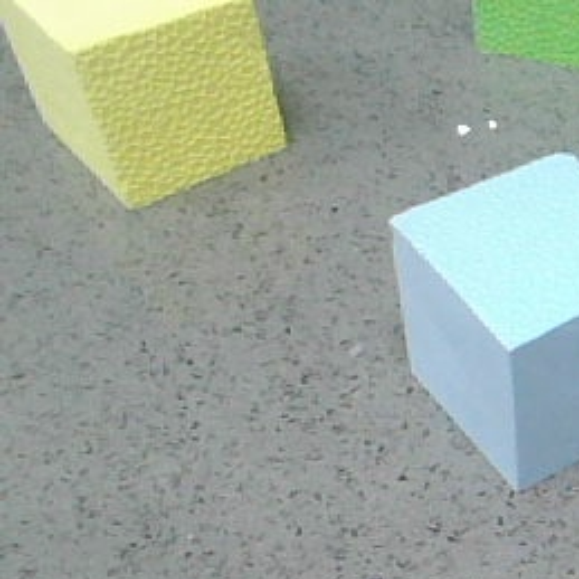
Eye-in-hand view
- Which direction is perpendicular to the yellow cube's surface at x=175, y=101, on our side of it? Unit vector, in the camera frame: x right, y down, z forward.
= x=0.49, y=0.53, z=-0.69
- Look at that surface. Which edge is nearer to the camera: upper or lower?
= the upper edge
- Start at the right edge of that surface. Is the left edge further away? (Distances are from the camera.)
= no
